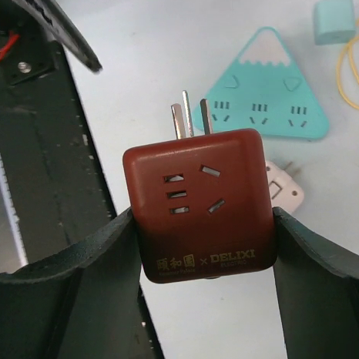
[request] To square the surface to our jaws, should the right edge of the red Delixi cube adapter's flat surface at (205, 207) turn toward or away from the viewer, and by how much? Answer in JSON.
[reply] {"turn": "away", "degrees": 2}
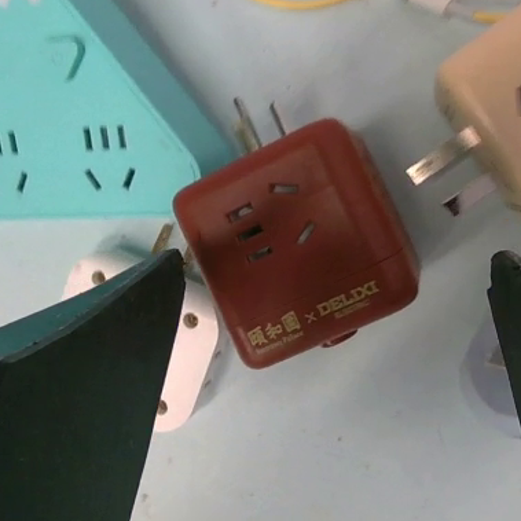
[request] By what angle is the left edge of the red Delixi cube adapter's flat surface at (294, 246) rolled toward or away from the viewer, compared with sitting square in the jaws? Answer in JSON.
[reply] {"direction": "away", "degrees": 8}
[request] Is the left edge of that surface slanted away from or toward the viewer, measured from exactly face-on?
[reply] Away
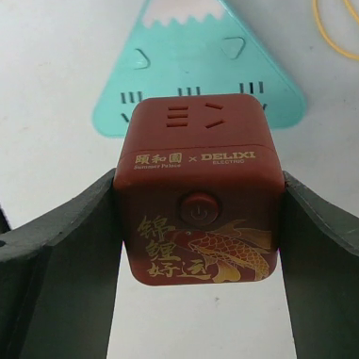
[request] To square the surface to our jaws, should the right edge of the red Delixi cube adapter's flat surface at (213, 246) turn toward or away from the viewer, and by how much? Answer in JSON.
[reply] {"turn": "toward", "degrees": 1}
